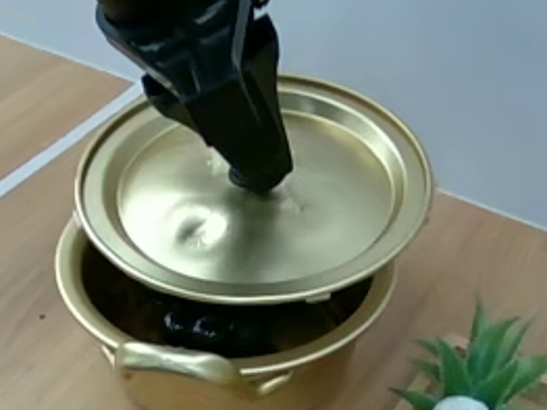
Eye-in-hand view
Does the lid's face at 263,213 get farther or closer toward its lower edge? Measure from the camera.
Closer
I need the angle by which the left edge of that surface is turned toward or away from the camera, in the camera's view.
Away from the camera by 2°
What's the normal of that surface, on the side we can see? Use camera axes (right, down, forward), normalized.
(-0.01, -0.76, -0.65)
